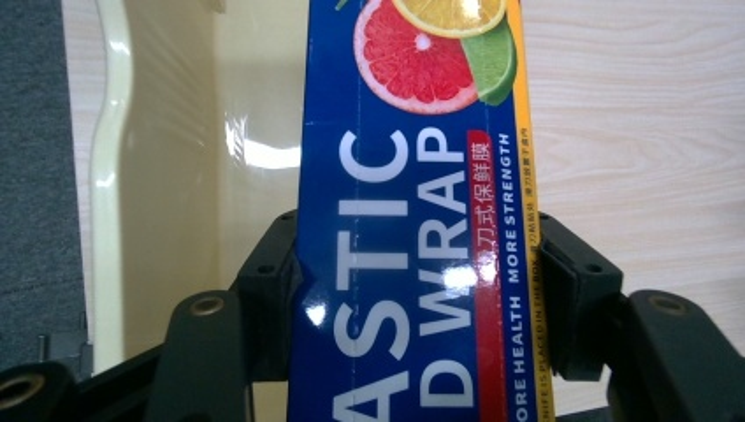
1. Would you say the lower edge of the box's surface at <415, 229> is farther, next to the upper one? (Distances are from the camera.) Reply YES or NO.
NO
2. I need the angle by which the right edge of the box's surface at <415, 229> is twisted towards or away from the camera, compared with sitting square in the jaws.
away from the camera by 2°
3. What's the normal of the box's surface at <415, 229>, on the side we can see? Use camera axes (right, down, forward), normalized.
(0.04, -0.21, -0.98)
